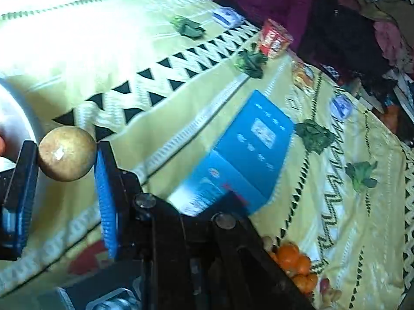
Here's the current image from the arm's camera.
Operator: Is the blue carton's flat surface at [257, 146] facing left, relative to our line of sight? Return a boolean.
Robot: False
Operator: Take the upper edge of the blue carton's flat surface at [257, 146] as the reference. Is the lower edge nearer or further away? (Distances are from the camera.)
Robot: Nearer
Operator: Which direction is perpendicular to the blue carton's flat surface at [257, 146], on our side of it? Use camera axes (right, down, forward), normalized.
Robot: (0.53, -0.55, -0.65)
